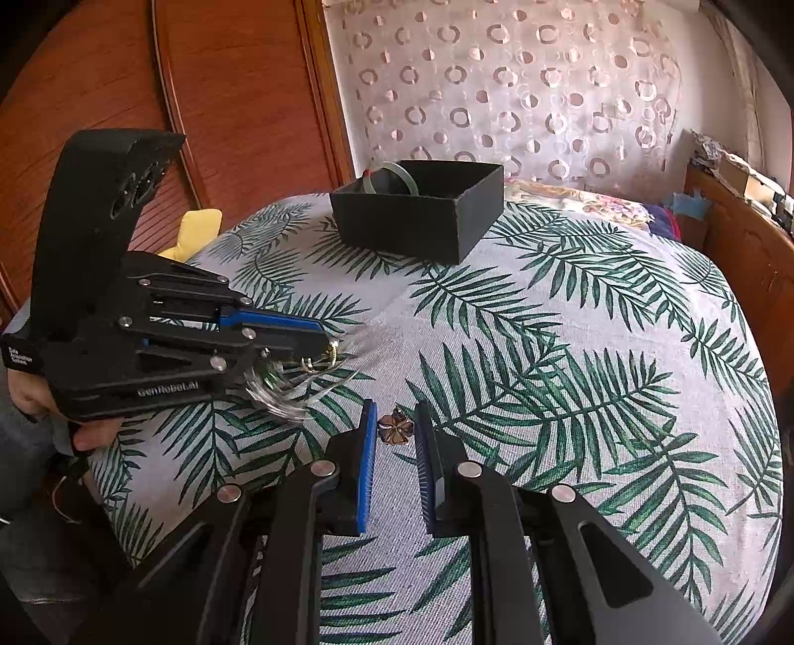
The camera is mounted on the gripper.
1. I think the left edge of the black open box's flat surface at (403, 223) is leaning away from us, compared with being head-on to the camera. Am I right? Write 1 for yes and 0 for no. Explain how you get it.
Normal (right, down, forward): x=-0.54, y=0.63, z=-0.56
Result: 1
